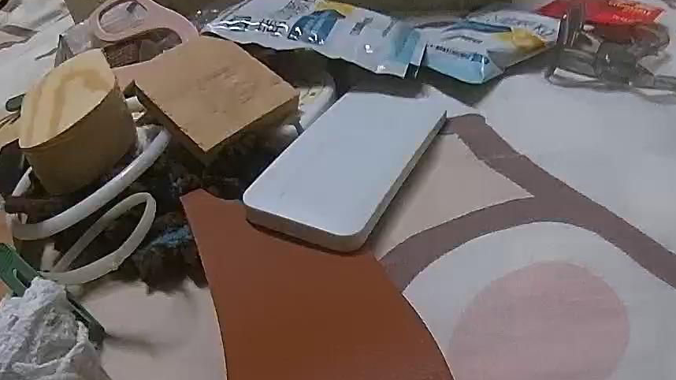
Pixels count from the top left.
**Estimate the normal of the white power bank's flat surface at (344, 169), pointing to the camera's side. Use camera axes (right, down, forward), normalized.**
(0.01, -0.75, -0.66)

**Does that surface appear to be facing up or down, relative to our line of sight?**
up

